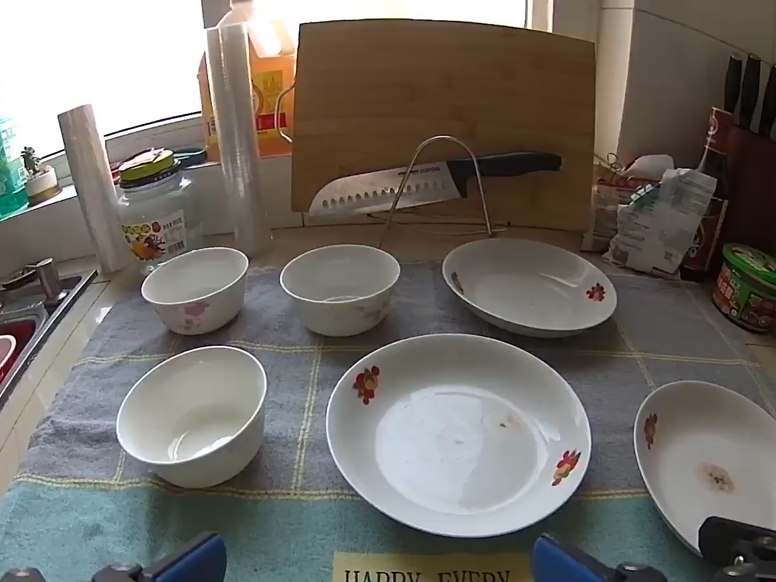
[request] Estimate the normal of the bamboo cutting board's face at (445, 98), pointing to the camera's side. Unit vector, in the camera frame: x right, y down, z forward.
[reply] [-0.09, 0.16, -0.98]
